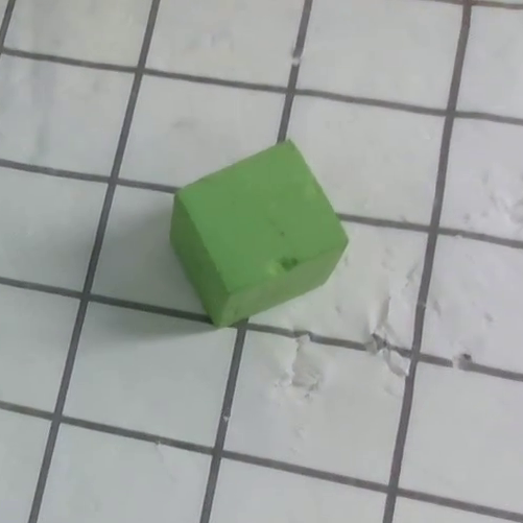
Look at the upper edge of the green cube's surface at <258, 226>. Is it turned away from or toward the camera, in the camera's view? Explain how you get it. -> Normal (right, down, forward): (0.12, -0.36, -0.93)
Result: away
